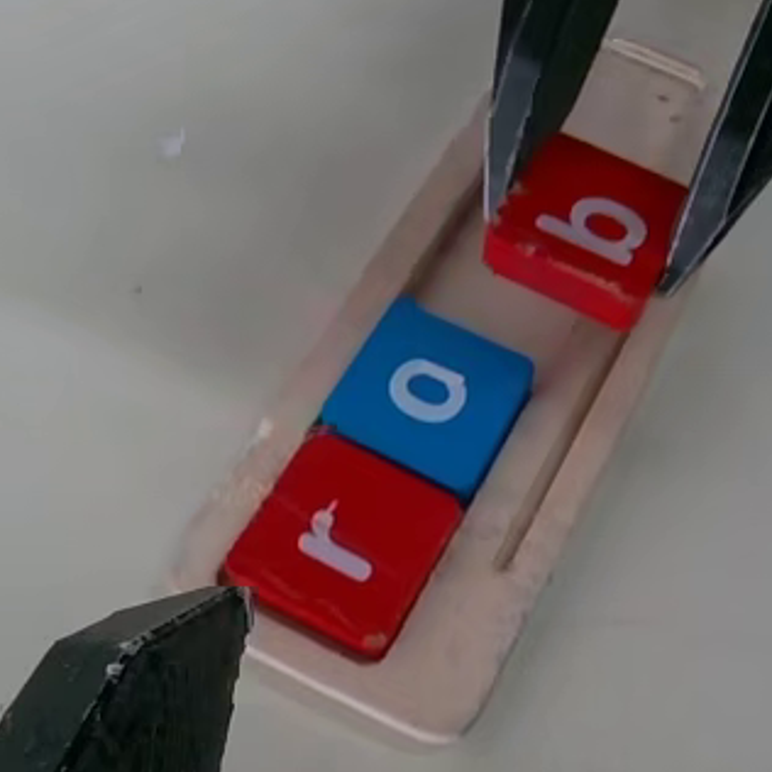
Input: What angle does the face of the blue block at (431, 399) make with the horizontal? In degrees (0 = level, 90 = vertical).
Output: 4°
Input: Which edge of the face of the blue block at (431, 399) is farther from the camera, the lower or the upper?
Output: upper
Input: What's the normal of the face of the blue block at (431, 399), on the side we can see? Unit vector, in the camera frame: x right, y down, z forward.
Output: x=0.02, y=-0.55, z=-0.83
